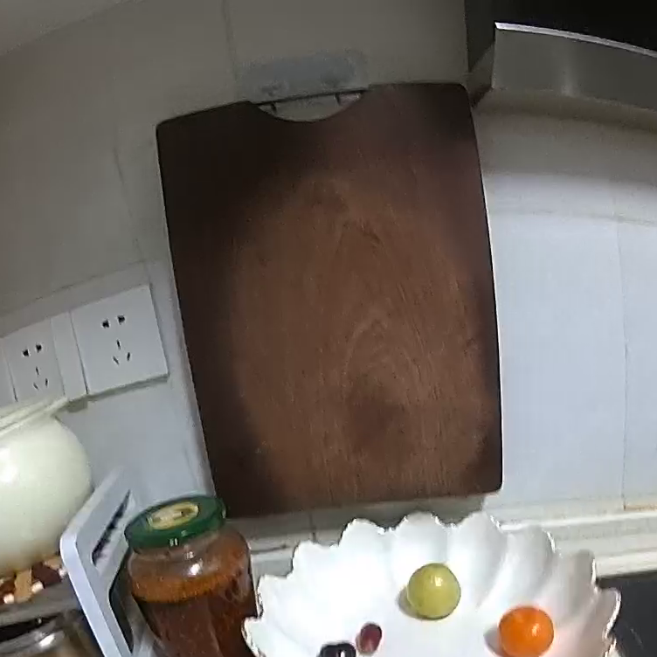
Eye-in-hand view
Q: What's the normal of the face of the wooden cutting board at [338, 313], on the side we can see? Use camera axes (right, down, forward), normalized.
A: x=-0.03, y=0.05, z=-1.00
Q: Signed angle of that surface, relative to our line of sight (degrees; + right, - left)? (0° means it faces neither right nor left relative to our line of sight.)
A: -1
